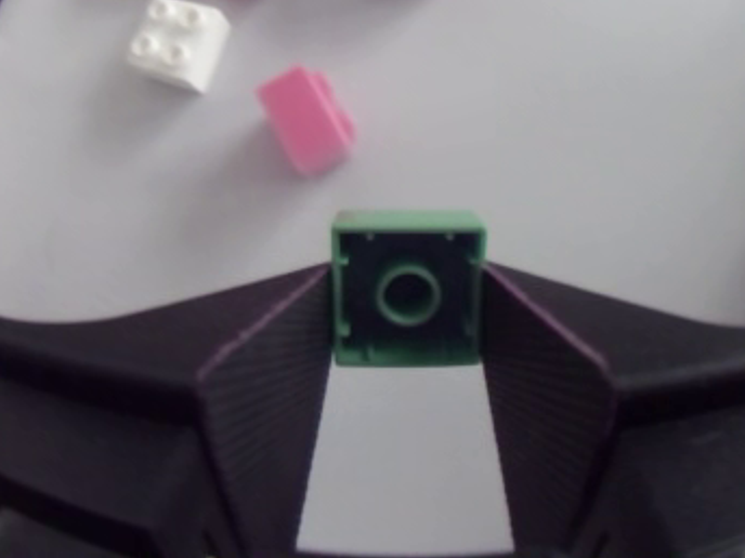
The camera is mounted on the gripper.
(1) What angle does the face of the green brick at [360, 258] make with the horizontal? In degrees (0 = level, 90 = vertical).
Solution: 11 degrees
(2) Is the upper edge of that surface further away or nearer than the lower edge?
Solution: nearer
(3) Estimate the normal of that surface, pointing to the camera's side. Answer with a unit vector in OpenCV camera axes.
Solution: [-0.06, 0.28, -0.96]
